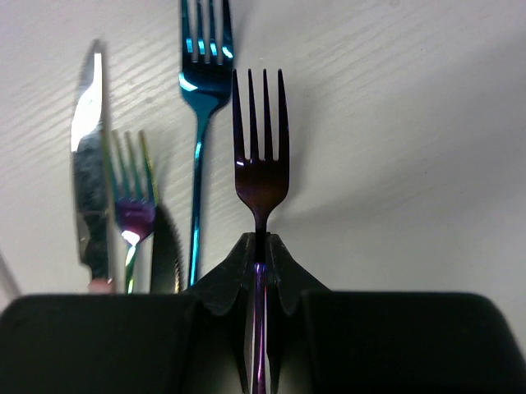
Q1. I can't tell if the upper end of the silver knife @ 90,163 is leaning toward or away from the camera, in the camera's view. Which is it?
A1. Toward.

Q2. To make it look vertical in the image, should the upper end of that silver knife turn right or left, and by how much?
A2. Turn it 1° right.

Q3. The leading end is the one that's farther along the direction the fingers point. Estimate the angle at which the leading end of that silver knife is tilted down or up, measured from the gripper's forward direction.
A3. 56° up.

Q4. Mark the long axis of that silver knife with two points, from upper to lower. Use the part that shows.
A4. 88,39 and 93,280

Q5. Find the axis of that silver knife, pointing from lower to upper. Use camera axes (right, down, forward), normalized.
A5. [0.11, -0.96, -0.26]

